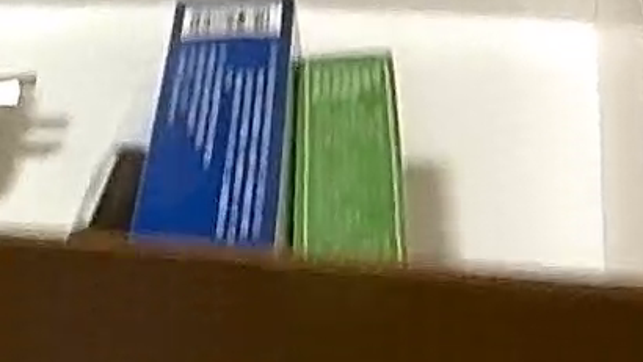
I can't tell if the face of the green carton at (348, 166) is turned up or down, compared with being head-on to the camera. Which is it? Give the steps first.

Normal (right, down, forward): [0.03, -0.73, -0.68]
Result: up

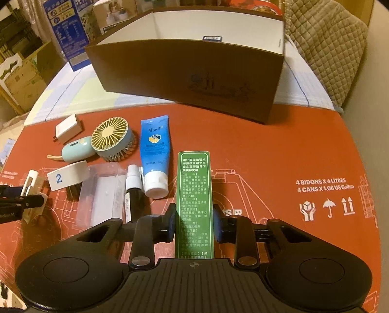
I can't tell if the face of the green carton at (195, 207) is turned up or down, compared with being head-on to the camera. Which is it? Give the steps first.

Normal (right, down, forward): [-0.04, -0.57, -0.82]
Result: up

